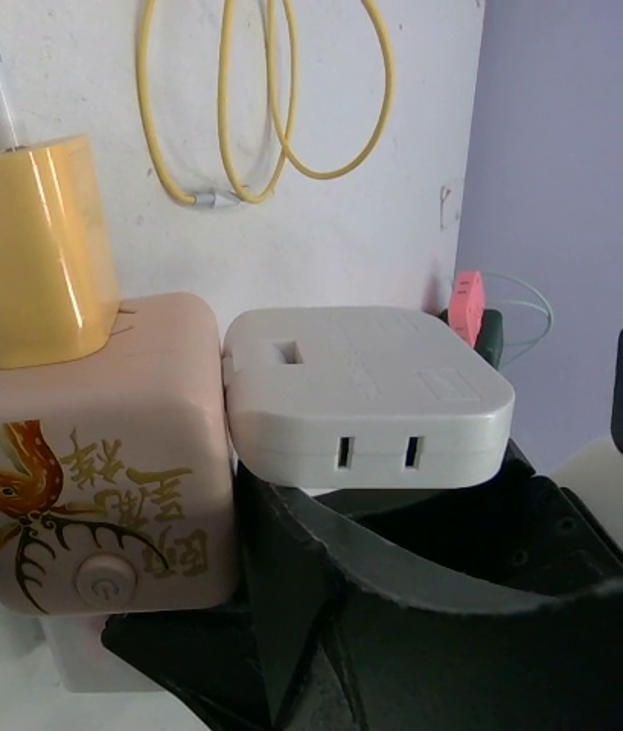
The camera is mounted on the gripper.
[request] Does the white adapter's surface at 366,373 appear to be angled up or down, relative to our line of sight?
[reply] up
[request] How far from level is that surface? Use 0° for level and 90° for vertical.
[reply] 82°
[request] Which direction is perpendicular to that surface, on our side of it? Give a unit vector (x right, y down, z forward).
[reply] x=0.04, y=-0.89, z=-0.45
